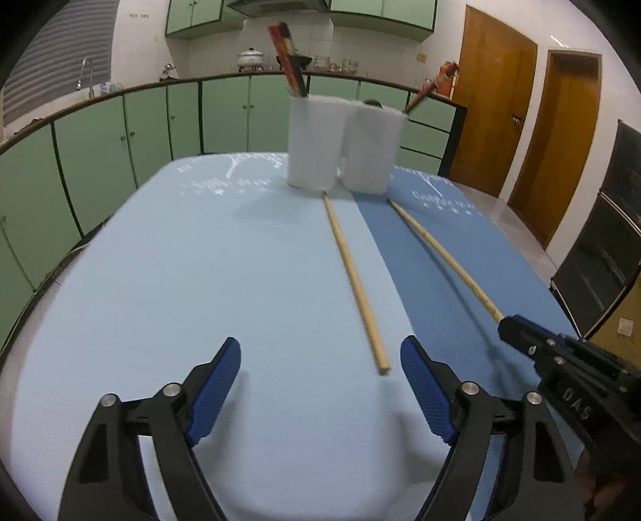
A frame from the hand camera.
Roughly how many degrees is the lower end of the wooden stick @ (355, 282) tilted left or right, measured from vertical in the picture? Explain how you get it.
Ends: lower (386, 373); upper (322, 192)
Result: 19 degrees right
